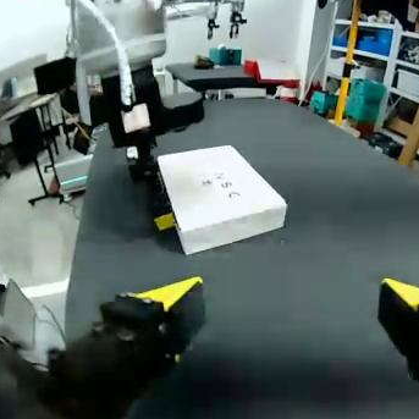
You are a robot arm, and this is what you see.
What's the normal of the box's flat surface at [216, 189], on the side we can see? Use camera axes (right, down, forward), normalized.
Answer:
x=-0.07, y=-0.79, z=-0.61
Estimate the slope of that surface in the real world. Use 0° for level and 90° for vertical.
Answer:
1°
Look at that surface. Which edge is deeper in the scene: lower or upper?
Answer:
The upper edge
